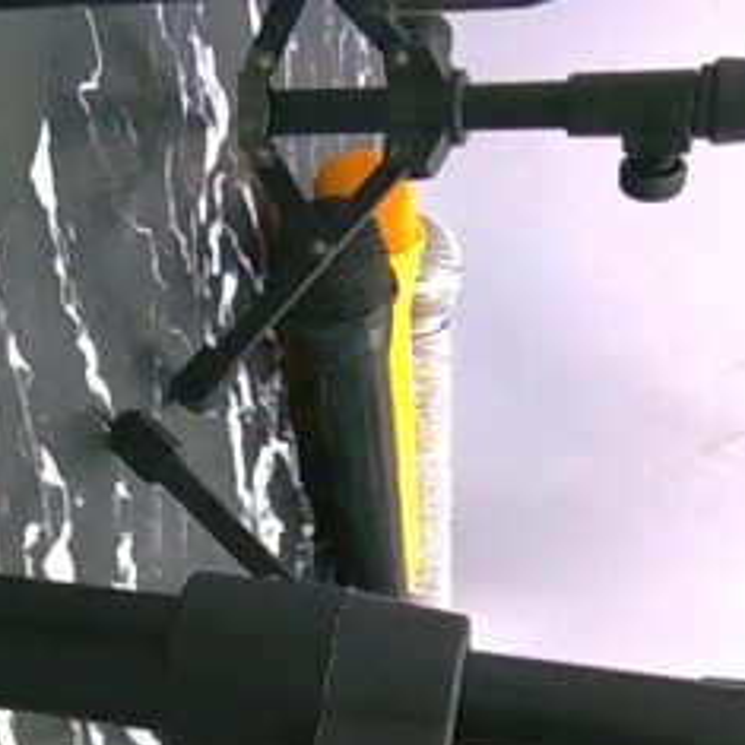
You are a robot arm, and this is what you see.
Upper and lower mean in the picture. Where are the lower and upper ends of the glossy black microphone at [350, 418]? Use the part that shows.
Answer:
[363, 600] and [336, 223]
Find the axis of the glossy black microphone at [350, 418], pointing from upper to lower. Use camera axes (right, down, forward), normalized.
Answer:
[0.04, 0.76, 0.65]
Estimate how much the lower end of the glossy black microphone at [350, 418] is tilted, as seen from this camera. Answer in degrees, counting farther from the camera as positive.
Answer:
44
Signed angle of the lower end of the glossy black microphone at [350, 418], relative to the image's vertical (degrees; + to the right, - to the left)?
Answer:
4
